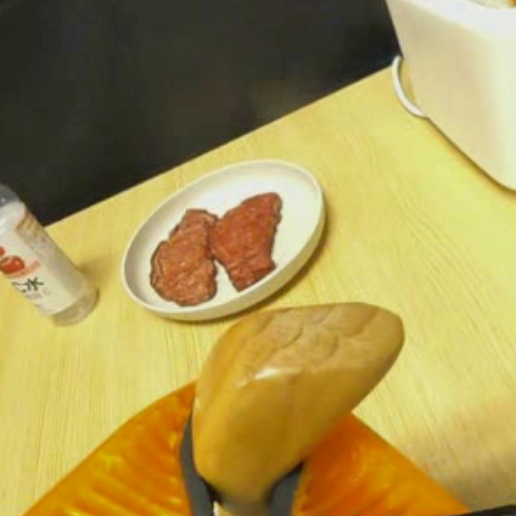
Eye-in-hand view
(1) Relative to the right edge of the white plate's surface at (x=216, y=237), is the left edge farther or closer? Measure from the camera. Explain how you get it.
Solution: Normal (right, down, forward): x=-0.41, y=-0.64, z=-0.65
Result: Farther.
